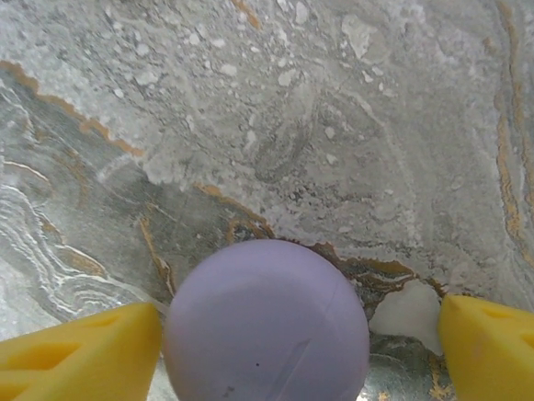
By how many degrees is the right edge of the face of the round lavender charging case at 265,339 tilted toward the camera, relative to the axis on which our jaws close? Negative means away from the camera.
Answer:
4
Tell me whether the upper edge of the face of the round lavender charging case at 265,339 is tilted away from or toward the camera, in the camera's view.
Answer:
toward
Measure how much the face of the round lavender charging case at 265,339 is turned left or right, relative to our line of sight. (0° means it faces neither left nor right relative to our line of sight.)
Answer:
left by 10°
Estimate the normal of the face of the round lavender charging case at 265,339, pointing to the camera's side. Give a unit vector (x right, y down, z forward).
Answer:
(-0.16, 0.07, -0.99)
